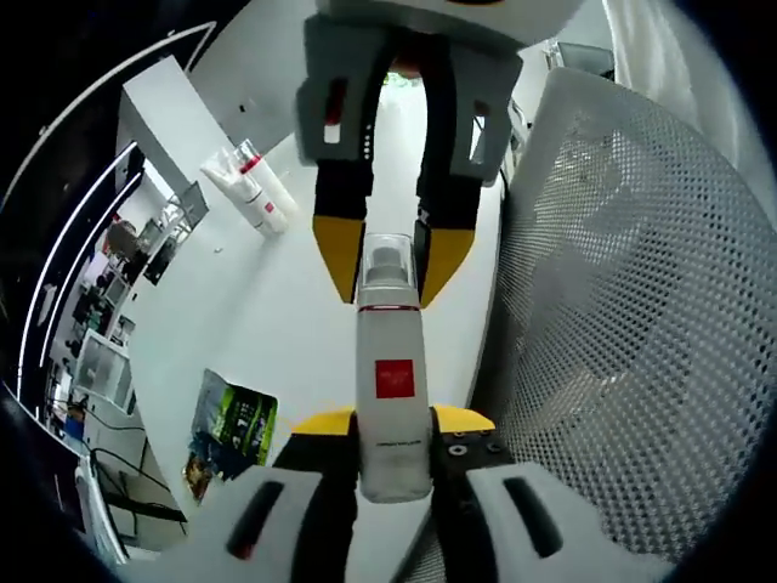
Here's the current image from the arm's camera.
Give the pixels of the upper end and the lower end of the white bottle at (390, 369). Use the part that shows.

(386, 234) and (395, 501)

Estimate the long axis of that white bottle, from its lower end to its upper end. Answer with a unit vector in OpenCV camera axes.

[-0.02, -0.89, 0.45]

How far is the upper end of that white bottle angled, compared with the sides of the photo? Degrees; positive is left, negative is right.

2

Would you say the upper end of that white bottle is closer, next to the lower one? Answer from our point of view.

no

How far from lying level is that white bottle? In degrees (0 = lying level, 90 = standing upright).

10°

